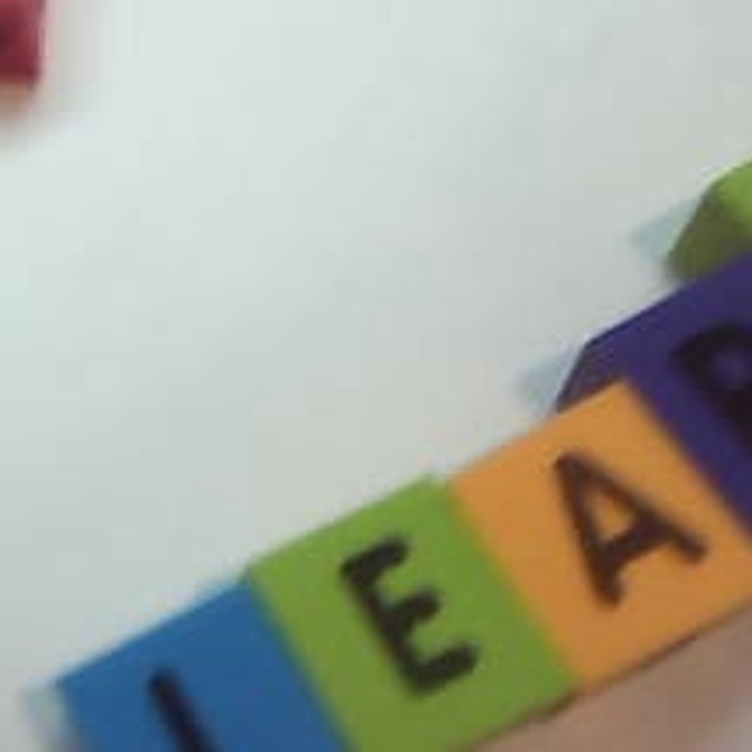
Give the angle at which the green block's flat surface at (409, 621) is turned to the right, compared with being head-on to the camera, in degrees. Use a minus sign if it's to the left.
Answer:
7
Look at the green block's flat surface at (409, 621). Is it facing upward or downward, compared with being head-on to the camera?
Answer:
upward
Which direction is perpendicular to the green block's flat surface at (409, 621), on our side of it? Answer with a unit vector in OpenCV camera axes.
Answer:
x=0.11, y=-0.30, z=-0.95
